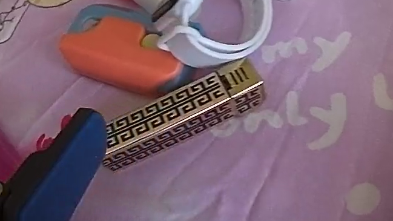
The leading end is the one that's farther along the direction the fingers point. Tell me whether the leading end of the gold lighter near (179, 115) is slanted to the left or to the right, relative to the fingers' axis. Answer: Right
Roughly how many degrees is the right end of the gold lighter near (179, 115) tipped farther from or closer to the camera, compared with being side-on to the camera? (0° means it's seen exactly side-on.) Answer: Closer by 4 degrees
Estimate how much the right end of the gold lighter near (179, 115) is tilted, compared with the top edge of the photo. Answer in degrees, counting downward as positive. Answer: -26
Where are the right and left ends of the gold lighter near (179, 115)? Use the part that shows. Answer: (259, 74) and (98, 154)
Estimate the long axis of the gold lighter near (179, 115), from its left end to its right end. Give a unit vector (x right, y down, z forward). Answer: x=0.89, y=-0.46, z=-0.03
